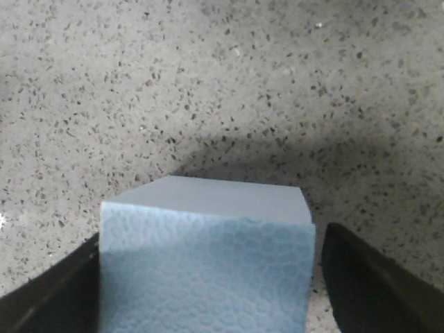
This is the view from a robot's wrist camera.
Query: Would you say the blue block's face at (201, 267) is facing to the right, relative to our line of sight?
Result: No
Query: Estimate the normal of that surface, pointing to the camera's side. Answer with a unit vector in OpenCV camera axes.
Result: [-0.12, 0.06, -0.99]
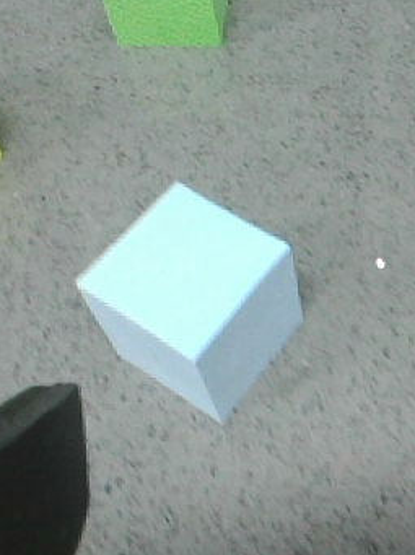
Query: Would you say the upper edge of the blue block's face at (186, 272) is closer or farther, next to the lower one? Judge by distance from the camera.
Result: Farther
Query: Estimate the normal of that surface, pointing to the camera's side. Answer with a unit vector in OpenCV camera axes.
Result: [-0.17, -0.53, -0.83]
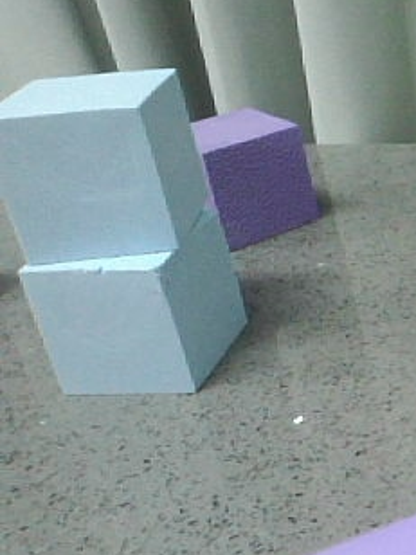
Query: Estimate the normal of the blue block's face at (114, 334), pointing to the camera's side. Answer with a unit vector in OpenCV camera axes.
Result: [-0.40, 0.47, -0.79]
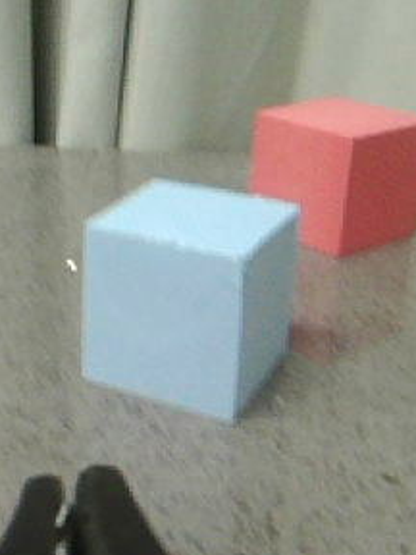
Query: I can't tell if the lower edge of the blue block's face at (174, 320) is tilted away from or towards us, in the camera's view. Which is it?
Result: Away from us
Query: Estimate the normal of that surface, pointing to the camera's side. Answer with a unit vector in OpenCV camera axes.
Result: [-0.38, 0.32, -0.87]
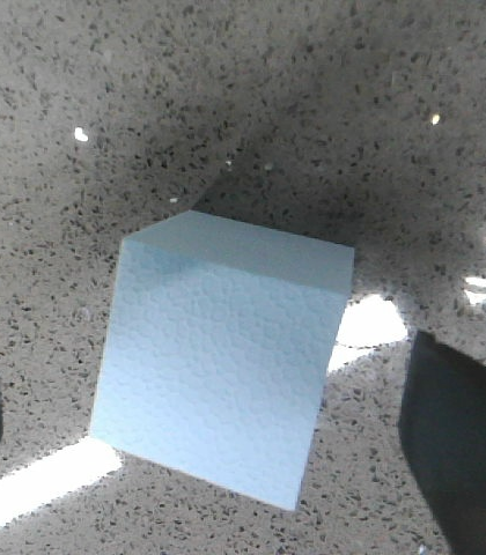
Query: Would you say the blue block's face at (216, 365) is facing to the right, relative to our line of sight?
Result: No
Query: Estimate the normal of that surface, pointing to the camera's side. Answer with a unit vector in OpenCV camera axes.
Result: [-0.20, 0.21, -0.96]
